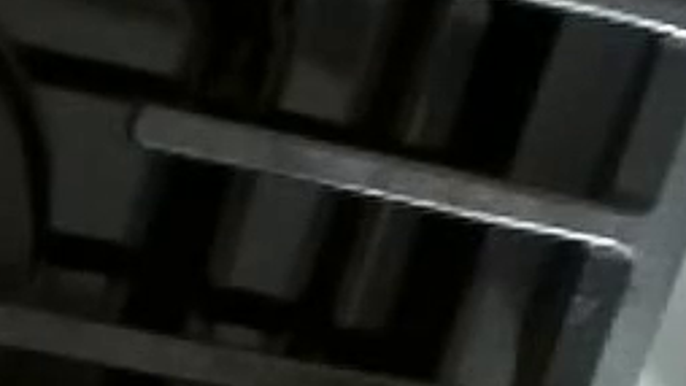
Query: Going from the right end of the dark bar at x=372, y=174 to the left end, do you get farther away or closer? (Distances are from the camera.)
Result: Closer.
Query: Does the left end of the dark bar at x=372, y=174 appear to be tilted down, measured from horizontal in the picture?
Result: Nope.
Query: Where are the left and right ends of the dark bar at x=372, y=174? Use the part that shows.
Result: x=132, y=120 and x=637, y=234
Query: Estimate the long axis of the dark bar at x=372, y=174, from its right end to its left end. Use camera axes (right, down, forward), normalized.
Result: [-0.75, -0.19, -0.63]
